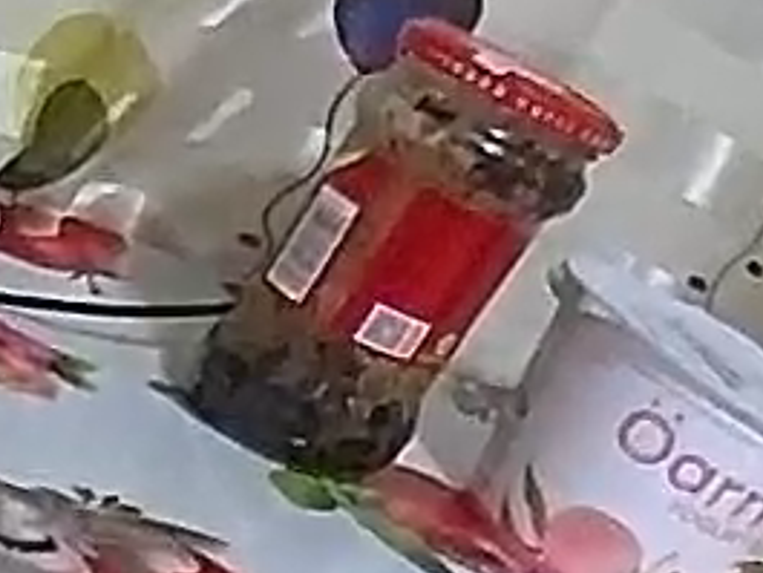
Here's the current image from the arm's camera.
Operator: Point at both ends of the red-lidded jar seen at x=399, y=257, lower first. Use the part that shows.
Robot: x=267, y=455 and x=536, y=65
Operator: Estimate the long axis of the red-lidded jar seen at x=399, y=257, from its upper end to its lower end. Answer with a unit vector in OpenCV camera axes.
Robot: x=-0.51, y=0.83, z=0.22
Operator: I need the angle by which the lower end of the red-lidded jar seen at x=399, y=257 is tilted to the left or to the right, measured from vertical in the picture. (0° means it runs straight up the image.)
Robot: 35 degrees left.
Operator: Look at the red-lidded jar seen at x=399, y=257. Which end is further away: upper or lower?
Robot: Lower.
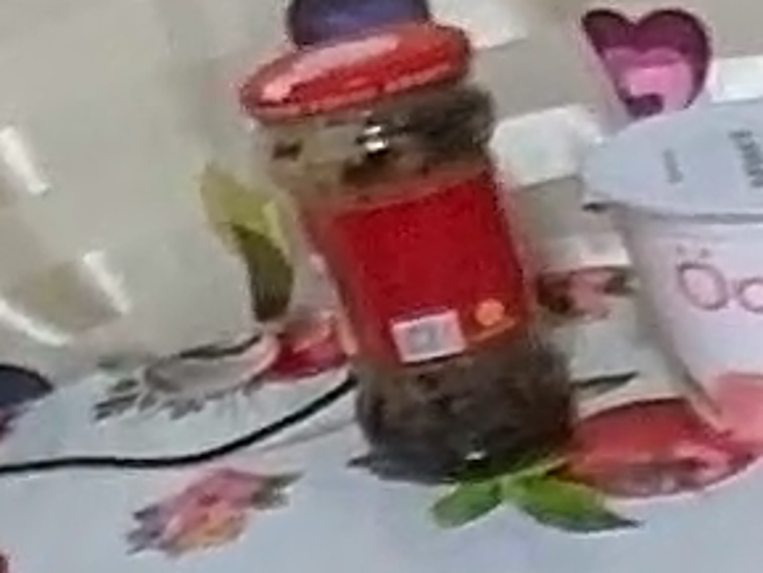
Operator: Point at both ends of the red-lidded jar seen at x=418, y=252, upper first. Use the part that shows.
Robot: x=349, y=32 and x=482, y=477
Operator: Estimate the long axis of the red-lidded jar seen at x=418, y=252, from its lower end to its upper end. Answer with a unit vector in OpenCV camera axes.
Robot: x=-0.25, y=-0.91, z=-0.33
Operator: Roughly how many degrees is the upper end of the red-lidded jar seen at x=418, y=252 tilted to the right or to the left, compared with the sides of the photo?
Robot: 17 degrees left.
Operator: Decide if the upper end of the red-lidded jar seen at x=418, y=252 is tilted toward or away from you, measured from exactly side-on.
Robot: Toward.
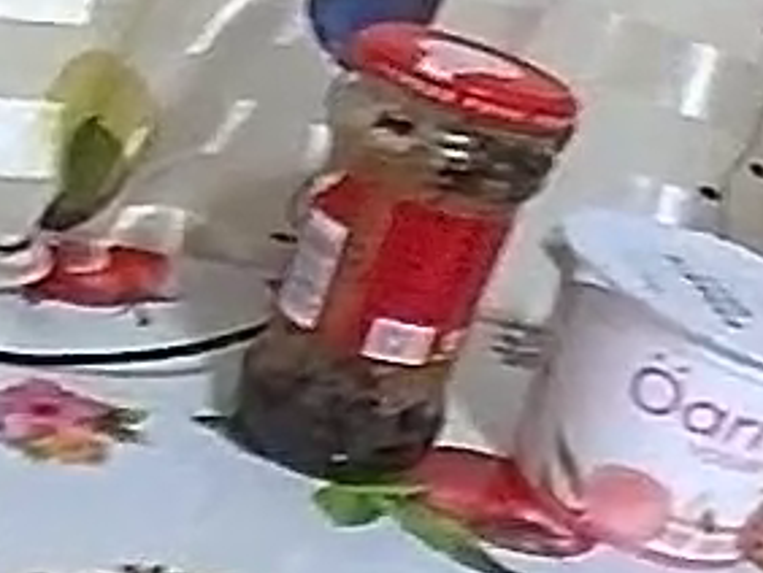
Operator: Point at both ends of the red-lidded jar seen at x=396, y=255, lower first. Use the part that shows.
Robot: x=308, y=473 and x=488, y=42
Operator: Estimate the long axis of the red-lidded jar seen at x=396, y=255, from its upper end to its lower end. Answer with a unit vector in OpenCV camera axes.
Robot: x=-0.33, y=0.88, z=0.34
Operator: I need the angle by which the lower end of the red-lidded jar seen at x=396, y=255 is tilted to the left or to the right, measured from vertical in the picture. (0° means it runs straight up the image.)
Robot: 23 degrees left.
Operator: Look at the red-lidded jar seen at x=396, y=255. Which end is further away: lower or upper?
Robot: Lower.
